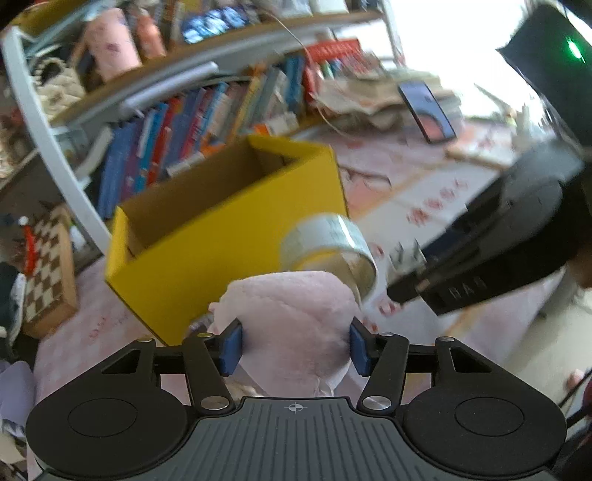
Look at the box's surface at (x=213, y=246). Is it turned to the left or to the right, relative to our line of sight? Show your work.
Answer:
Normal (right, down, forward): [0.51, 0.41, -0.76]
Result: right
